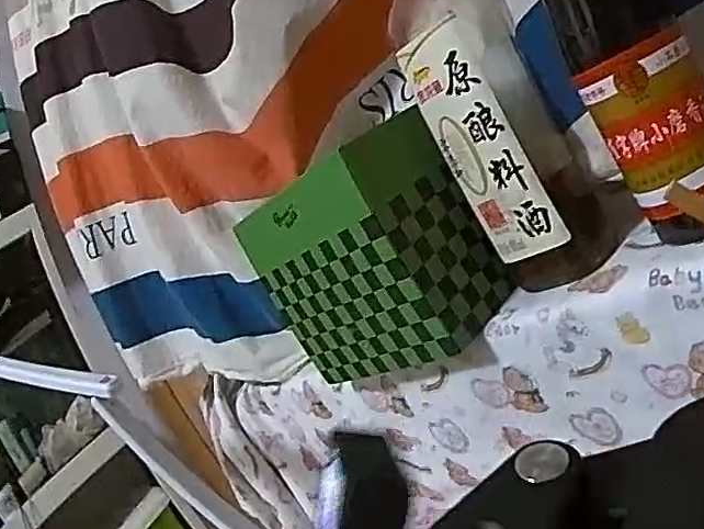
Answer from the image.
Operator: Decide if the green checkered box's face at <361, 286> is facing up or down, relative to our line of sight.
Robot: Down
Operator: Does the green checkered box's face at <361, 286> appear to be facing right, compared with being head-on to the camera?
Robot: Nope
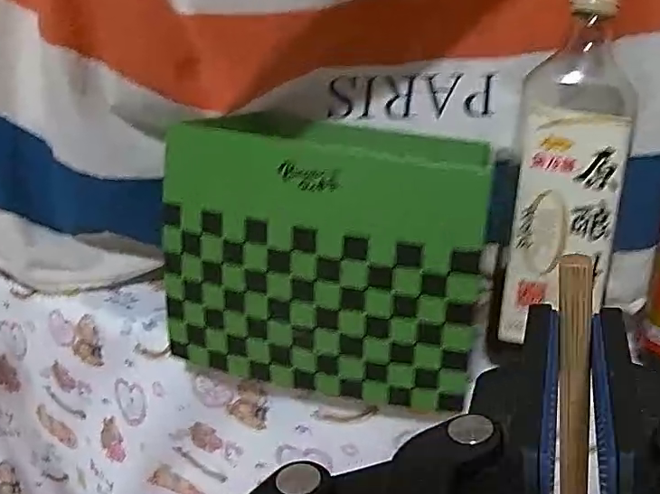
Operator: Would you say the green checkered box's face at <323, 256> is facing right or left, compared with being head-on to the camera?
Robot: Left
